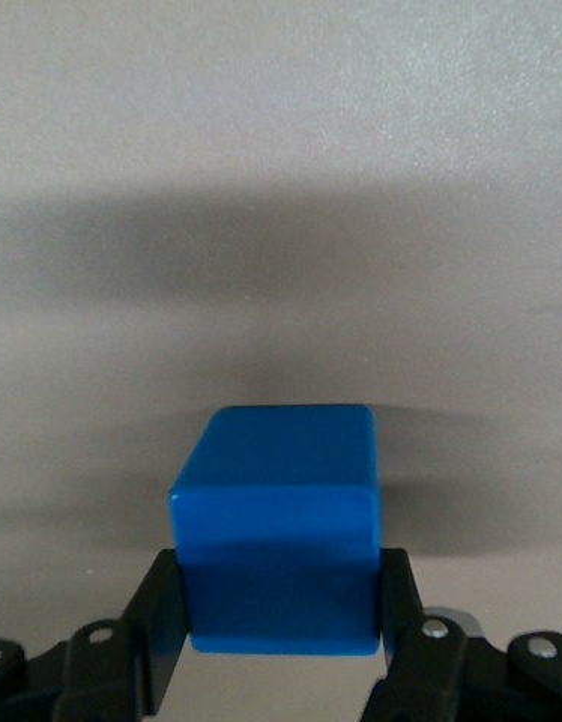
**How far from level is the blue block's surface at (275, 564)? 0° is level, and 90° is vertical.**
4°

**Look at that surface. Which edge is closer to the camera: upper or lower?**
Upper

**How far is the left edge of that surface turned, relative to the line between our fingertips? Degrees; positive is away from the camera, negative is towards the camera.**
5

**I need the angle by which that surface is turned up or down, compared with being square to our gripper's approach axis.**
Down by 8°

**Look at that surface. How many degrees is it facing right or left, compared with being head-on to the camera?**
Left by 10°

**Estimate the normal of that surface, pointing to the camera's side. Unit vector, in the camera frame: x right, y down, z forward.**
x=-0.14, y=0.25, z=-0.96

